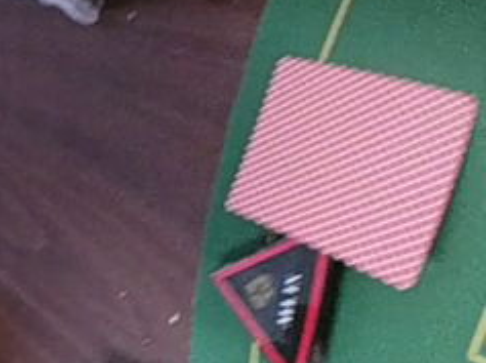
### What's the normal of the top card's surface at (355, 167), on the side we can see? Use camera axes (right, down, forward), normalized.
(-0.59, -0.29, -0.75)

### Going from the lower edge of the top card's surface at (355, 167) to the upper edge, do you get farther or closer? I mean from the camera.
Farther

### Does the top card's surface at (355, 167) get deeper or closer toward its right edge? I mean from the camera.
Closer

